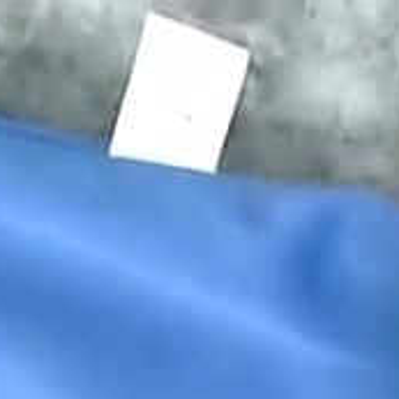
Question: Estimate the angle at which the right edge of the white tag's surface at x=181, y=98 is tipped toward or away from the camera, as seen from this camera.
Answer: Toward by 5°.

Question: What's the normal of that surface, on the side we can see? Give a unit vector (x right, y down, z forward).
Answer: (-0.07, 0.18, -0.98)

